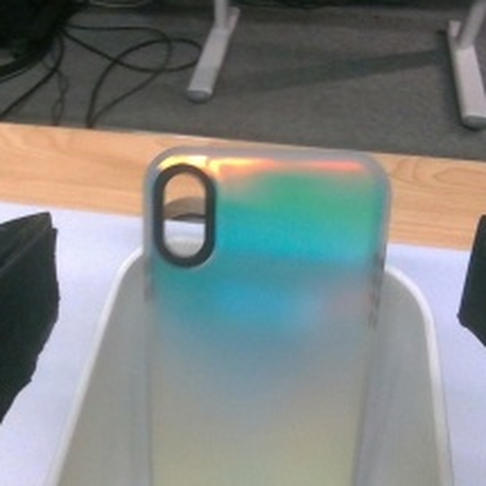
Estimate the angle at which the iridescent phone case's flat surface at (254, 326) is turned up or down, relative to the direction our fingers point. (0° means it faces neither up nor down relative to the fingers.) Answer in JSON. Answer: {"direction": "up", "degrees": 7}
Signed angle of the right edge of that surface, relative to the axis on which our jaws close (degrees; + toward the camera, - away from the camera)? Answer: 5
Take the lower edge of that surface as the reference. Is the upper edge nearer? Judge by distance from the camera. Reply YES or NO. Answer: YES
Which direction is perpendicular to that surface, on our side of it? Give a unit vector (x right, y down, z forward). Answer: x=-0.02, y=0.25, z=-0.97
